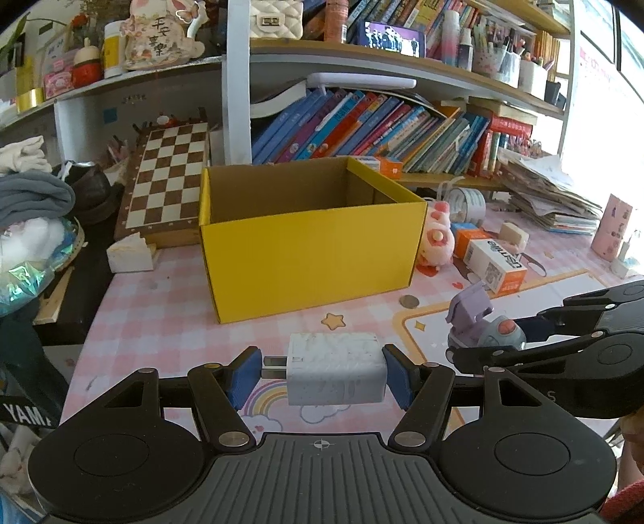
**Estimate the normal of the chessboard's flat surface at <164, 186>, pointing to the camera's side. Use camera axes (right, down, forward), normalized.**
(0.14, -0.48, -0.86)

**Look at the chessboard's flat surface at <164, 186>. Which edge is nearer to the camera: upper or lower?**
lower

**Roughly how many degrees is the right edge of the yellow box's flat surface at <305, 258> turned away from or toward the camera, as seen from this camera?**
away by 19 degrees

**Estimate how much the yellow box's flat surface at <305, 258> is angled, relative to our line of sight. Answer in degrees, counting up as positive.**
-32

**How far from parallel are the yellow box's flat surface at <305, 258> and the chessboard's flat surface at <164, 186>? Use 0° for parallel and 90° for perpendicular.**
61 degrees

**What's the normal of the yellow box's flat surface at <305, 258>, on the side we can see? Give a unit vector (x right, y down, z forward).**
(0.32, 0.52, -0.79)

